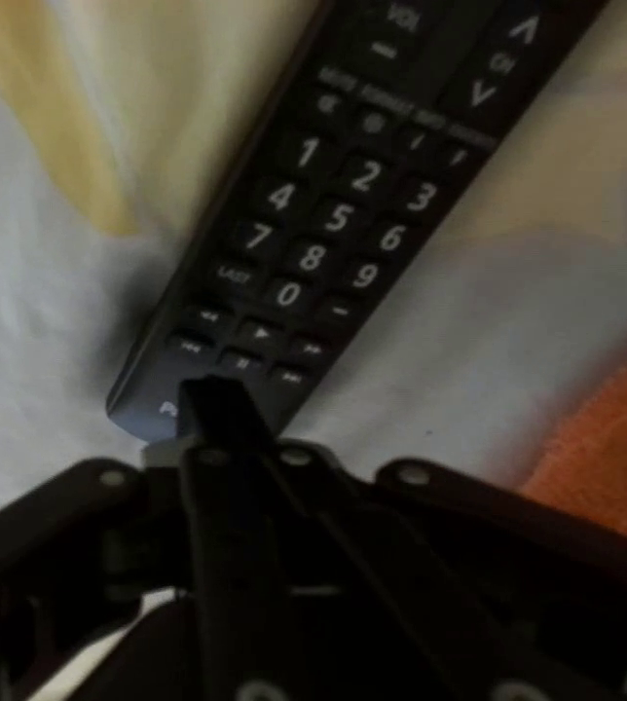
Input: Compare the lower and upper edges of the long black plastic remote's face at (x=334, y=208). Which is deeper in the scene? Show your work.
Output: Normal (right, down, forward): x=0.20, y=0.54, z=-0.82
Result: the lower edge
